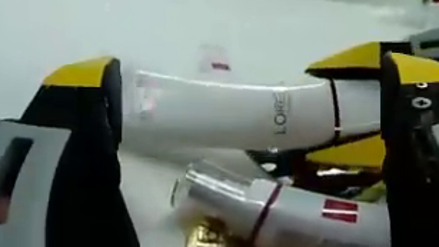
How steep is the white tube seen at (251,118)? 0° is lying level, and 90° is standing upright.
12°

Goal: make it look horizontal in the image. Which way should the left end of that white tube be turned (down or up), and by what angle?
0°

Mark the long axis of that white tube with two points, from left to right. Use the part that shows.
(120,107) and (381,105)

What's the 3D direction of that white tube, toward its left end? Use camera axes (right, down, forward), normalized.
[-1.00, -0.03, 0.04]

